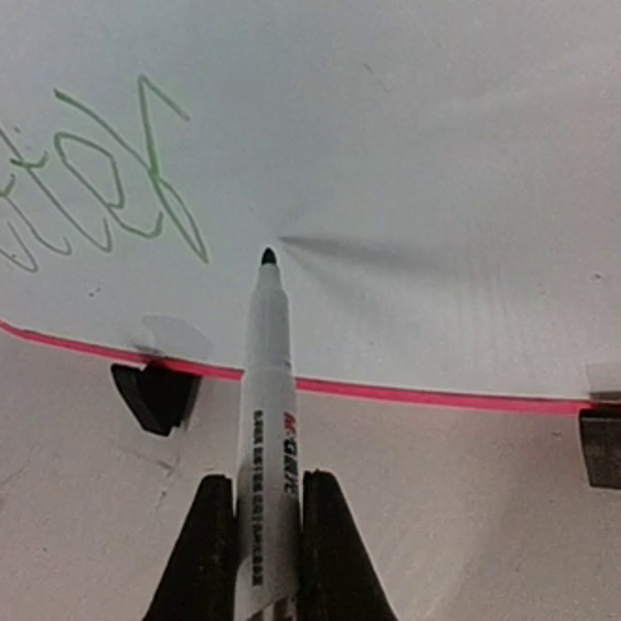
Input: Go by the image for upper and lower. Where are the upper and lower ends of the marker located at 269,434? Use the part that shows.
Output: 271,249 and 268,620
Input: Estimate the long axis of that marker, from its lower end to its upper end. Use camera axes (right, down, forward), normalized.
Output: x=-0.05, y=-0.62, z=0.78
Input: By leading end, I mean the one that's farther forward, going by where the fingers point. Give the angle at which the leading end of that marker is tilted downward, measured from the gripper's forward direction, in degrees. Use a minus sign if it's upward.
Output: 1
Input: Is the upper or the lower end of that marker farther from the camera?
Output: Upper.
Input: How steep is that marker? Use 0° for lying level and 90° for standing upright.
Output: 25°.
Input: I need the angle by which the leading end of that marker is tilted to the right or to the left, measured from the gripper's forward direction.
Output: 0°.
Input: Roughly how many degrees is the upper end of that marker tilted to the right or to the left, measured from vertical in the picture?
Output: 0°.
